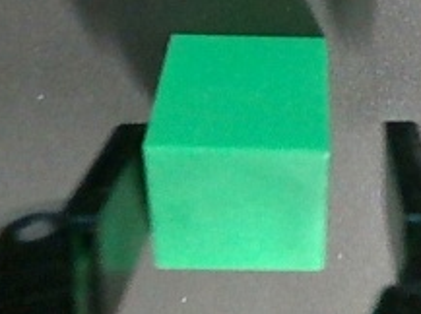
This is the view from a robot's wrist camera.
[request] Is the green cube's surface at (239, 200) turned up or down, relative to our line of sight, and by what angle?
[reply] Down by 45 degrees.
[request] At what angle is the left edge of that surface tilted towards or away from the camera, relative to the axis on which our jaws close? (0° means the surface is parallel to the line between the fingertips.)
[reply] Away by 1 degree.
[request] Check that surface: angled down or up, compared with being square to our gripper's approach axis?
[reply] Down.
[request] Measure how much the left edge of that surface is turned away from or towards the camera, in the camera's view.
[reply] Away by 7 degrees.
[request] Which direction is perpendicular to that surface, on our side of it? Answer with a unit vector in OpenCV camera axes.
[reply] (-0.12, 0.66, -0.74)
